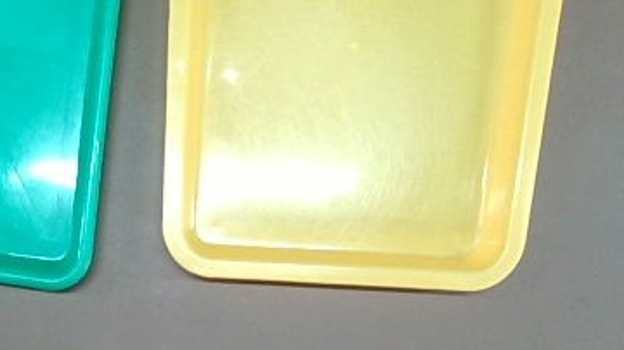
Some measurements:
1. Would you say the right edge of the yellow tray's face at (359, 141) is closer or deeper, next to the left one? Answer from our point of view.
deeper
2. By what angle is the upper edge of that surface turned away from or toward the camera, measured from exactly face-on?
away by 9 degrees
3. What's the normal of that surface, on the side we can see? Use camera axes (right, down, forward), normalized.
x=0.15, y=-0.12, z=-0.98
